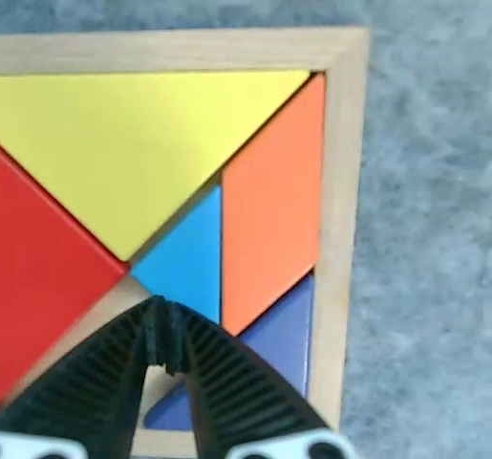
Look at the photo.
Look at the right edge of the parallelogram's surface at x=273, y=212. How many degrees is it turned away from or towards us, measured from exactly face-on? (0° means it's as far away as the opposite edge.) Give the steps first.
Normal (right, down, forward): (0.07, 0.18, -0.98)
Result: 8° away.
